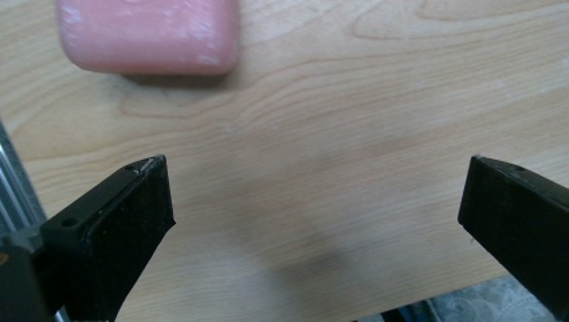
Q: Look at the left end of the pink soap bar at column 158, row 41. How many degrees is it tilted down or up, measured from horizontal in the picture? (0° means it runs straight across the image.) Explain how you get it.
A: Ends: left column 62, row 42; right column 238, row 41
Result: 0°
